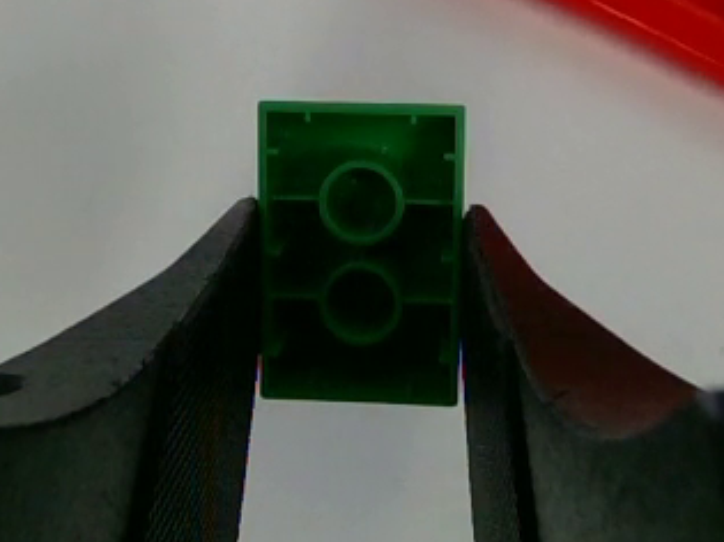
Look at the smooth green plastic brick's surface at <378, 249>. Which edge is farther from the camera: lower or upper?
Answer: lower
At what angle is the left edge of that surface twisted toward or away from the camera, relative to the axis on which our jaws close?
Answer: 3 degrees away
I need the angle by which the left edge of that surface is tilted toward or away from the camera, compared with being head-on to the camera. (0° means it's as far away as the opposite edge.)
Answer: 5 degrees away
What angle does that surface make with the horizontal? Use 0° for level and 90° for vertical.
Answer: 30 degrees
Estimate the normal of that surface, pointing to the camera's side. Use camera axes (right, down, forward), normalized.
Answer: [-0.10, 0.22, -0.97]
